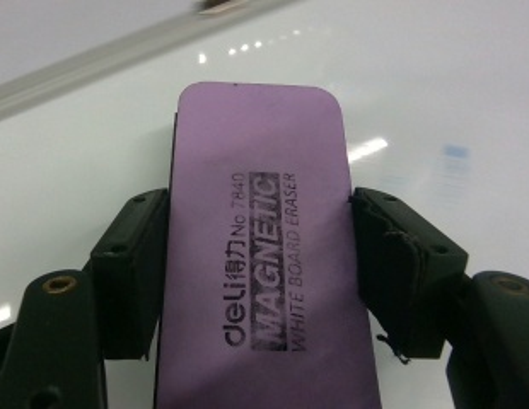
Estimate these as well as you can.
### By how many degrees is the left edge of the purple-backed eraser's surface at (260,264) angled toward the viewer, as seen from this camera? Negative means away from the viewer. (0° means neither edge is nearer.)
8

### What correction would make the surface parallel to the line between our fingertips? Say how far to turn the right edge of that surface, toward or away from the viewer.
Turn it toward the viewer by 2°

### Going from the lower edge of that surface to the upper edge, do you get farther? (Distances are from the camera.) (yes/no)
Yes

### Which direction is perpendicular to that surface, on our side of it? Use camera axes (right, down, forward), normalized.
x=0.14, y=-0.40, z=-0.91

